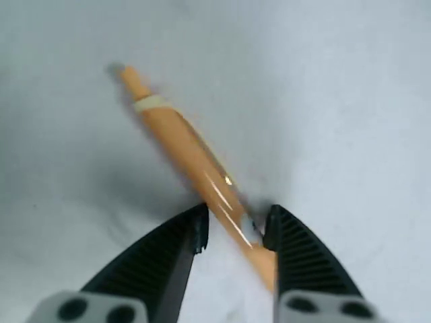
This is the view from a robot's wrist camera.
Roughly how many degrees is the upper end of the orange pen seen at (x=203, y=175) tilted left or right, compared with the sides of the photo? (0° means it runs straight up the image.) 35° left
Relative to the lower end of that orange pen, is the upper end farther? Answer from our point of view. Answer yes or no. no
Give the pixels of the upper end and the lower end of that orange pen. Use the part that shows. (x=126, y=66) and (x=281, y=284)
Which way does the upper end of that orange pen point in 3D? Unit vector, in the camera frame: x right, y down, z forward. x=-0.55, y=-0.80, z=-0.22
